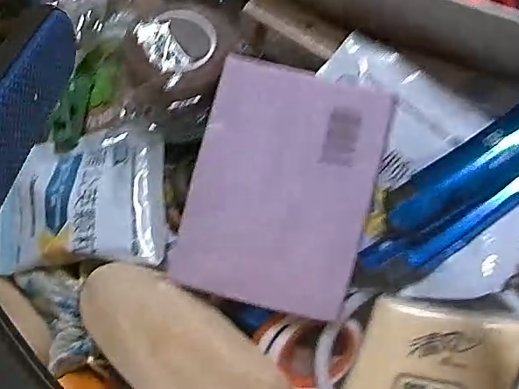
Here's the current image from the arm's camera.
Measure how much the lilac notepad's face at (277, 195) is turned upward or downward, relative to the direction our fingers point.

44 degrees up

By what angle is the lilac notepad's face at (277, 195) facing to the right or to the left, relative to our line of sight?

7 degrees left

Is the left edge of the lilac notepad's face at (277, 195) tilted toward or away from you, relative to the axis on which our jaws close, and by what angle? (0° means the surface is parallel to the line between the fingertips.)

4 degrees away

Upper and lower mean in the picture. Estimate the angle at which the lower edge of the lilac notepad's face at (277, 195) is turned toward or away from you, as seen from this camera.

7 degrees away

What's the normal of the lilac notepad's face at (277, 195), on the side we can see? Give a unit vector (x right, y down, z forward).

x=-0.15, y=0.12, z=-0.98

